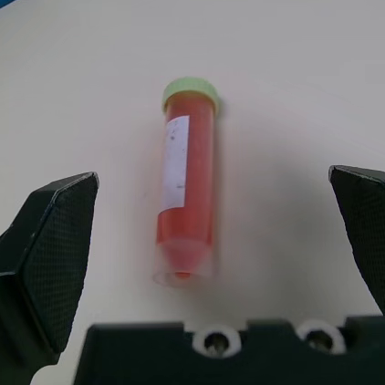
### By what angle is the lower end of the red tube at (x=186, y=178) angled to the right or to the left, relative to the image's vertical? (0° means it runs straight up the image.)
Left by 3 deg.

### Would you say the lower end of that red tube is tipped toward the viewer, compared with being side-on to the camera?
Yes.

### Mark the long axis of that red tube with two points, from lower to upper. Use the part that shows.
(x=181, y=278) and (x=192, y=78)

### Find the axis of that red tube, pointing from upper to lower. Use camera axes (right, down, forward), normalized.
x=-0.04, y=0.90, z=-0.44

